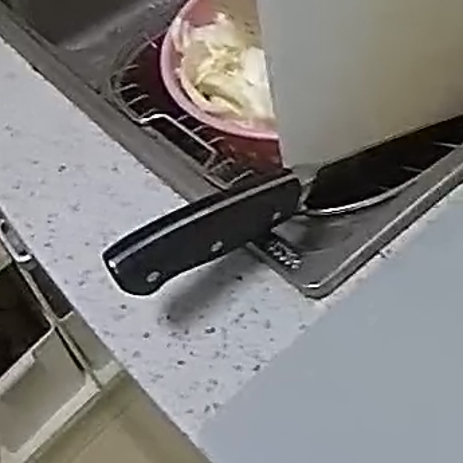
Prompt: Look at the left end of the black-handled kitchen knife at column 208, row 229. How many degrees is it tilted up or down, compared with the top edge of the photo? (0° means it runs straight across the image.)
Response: down by 25°

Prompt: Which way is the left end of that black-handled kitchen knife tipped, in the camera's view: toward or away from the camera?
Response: toward the camera

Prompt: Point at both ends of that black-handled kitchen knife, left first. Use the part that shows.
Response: column 111, row 277 and column 308, row 183

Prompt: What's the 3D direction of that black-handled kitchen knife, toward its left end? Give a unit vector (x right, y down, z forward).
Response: (-0.82, 0.37, -0.43)

